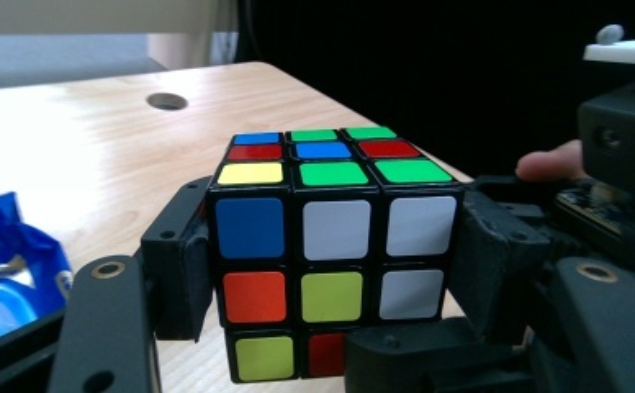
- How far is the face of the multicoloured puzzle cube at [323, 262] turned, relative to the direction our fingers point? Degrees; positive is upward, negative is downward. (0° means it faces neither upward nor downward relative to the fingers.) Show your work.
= Normal (right, down, forward): [0.09, 0.31, -0.95]
Fingers: [-0.08, -0.30, 0.95]
Result: 0
